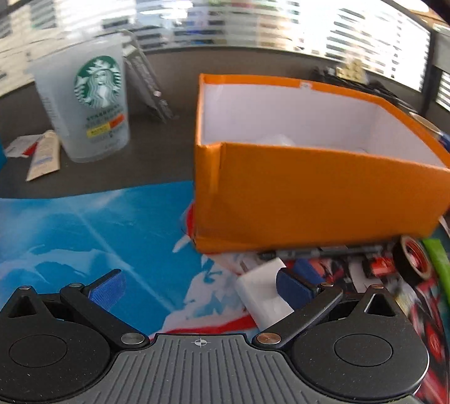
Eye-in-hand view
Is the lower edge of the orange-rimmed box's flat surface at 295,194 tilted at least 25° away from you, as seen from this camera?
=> yes
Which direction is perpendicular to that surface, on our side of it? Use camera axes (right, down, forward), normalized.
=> x=0.03, y=0.66, z=-0.75
